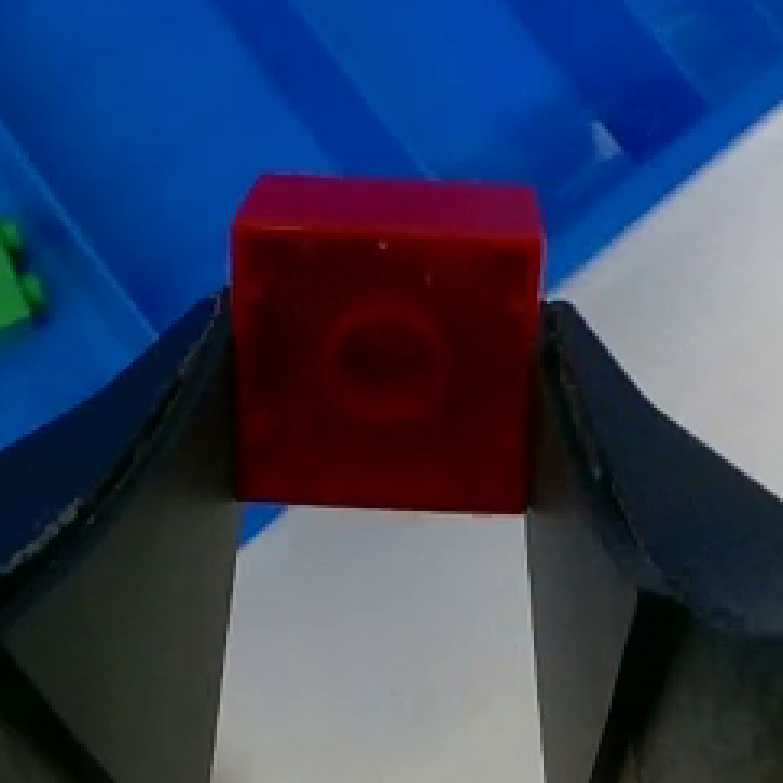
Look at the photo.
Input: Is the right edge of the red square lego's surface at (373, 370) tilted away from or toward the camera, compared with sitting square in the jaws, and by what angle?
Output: 0°.
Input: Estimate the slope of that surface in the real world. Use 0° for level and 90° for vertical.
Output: 36°.
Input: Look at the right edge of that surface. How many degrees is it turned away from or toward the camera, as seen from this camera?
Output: 4° toward.
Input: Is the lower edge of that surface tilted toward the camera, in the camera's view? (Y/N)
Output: N
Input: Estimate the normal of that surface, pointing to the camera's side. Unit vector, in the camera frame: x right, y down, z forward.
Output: (-0.05, 0.43, -0.90)
